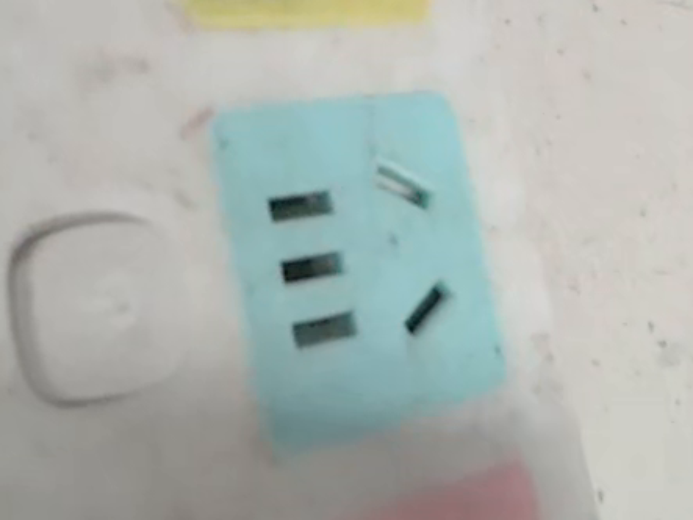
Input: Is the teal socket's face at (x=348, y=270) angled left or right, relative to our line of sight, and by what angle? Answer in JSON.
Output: {"direction": "right", "degrees": 33}
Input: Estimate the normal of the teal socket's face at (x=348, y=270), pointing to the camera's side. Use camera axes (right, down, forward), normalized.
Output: [0.54, -0.15, -0.83]
